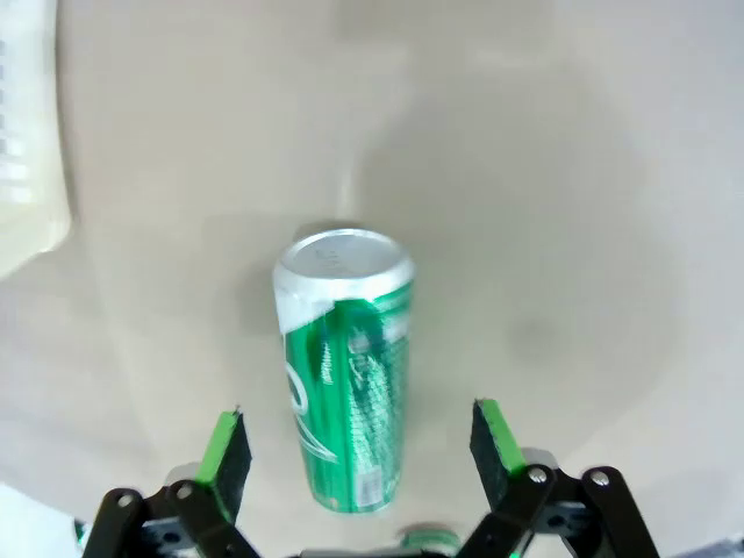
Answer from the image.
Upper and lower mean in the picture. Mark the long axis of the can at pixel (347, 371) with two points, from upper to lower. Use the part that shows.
(339, 229) and (357, 512)
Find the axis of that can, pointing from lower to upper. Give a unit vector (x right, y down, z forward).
(-0.02, -0.93, -0.37)
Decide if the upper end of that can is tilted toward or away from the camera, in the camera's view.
Toward the camera
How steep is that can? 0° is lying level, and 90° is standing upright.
5°
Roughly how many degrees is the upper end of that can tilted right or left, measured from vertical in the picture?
4° left
